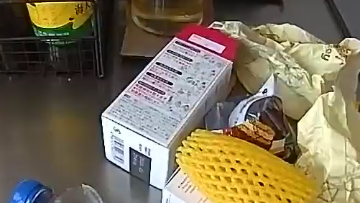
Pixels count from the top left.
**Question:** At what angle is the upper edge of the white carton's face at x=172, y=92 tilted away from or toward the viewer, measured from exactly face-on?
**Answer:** 43 degrees away.

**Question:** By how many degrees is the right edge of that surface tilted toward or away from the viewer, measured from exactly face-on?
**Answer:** 5 degrees away.

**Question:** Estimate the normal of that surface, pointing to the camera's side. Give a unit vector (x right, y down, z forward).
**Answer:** [0.08, -0.67, -0.74]

